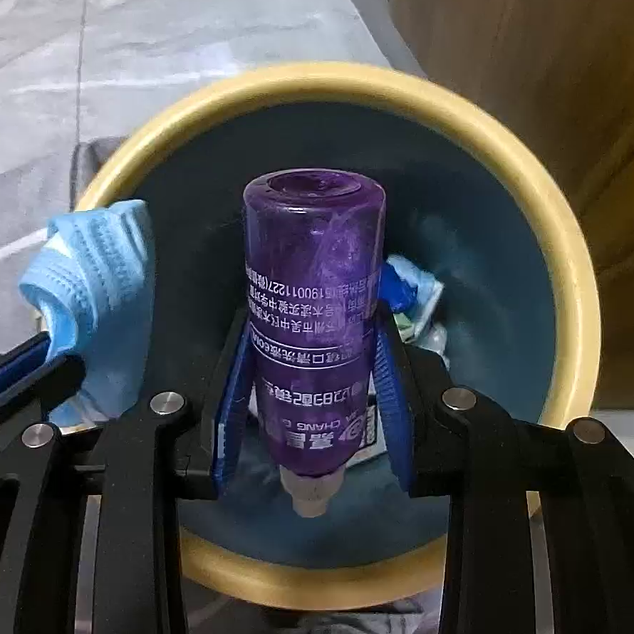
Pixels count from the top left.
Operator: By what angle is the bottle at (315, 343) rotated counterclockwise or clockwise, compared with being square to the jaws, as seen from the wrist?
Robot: 0°
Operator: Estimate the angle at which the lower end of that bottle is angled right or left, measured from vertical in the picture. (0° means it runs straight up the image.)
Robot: 0°
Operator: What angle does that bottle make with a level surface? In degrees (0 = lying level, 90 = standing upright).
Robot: 41°
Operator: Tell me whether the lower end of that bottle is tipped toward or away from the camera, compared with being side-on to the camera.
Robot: away
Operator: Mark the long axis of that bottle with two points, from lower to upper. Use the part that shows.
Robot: (314, 516) and (316, 169)
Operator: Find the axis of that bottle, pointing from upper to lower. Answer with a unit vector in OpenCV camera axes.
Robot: x=-0.01, y=0.84, z=0.54
